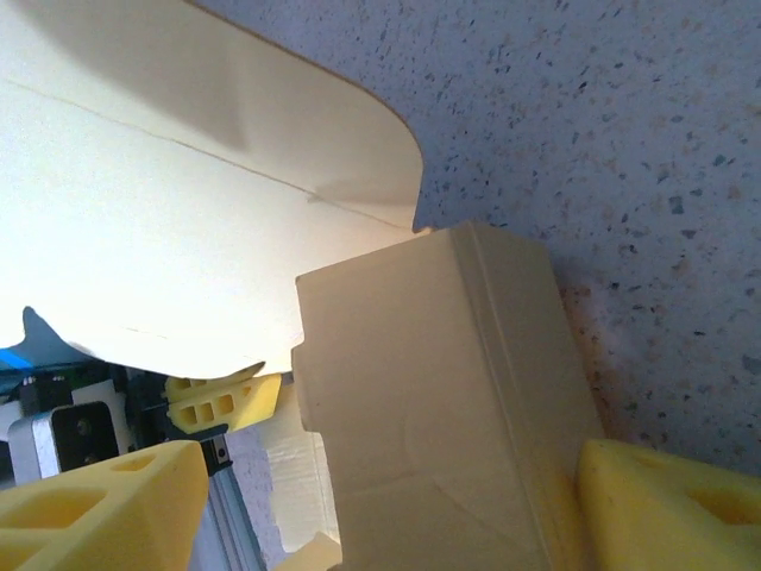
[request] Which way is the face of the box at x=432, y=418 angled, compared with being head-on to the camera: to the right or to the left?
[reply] Left
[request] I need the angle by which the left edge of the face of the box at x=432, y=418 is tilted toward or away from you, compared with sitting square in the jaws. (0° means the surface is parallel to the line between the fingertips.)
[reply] 23 deg away
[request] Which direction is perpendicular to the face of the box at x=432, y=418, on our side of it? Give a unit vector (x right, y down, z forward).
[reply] x=-0.41, y=-0.15, z=-0.90
